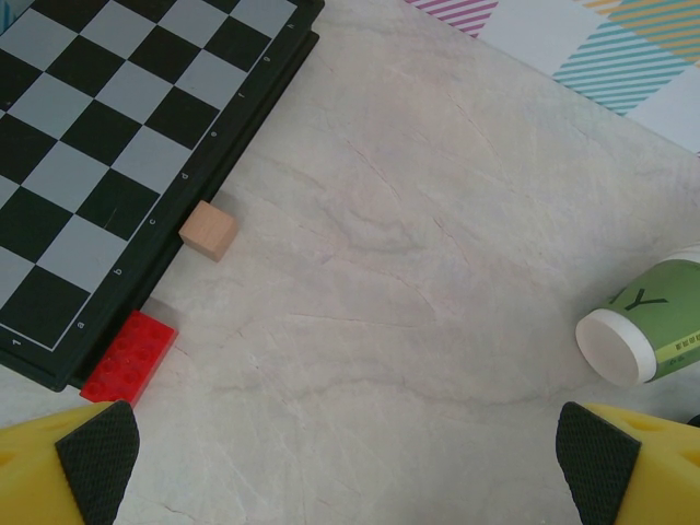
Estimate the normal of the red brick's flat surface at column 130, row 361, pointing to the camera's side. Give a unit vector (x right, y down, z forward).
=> (0.27, -0.18, -0.94)
